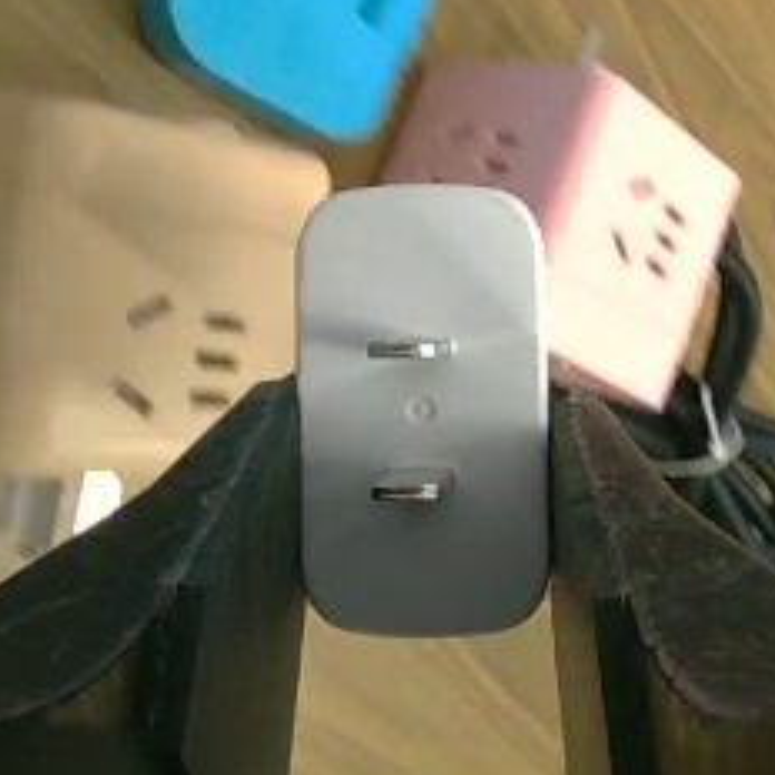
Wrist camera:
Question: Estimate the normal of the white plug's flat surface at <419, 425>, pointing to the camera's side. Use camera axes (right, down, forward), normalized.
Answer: [-0.04, 0.07, -1.00]

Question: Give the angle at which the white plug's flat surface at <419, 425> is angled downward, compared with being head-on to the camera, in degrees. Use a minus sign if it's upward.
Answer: 5

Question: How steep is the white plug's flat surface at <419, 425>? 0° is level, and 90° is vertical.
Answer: 45 deg

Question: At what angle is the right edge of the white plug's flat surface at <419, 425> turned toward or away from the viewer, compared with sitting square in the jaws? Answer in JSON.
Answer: {"direction": "away", "degrees": 2}

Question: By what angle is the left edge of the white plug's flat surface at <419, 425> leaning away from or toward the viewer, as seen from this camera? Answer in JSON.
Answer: {"direction": "away", "degrees": 1}

